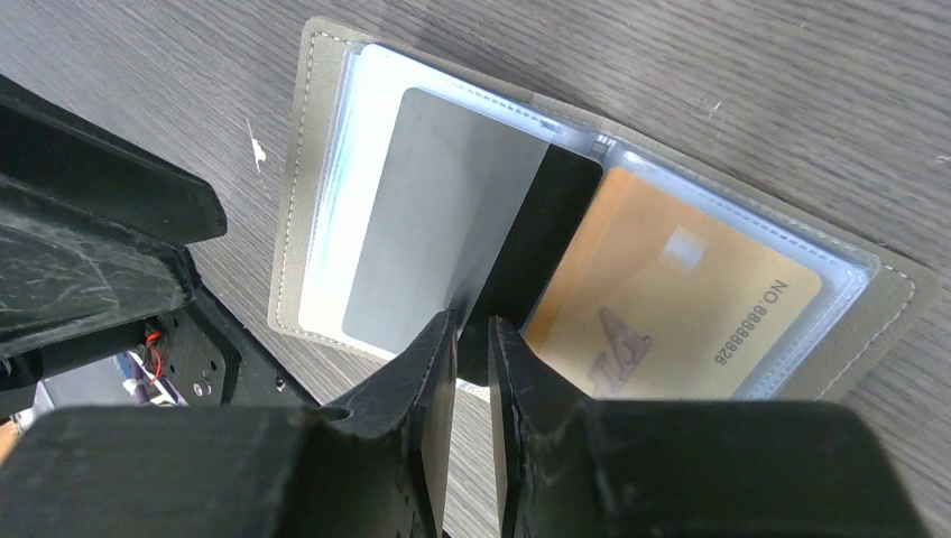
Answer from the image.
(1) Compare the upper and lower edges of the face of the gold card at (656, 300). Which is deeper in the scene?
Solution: The lower edge.
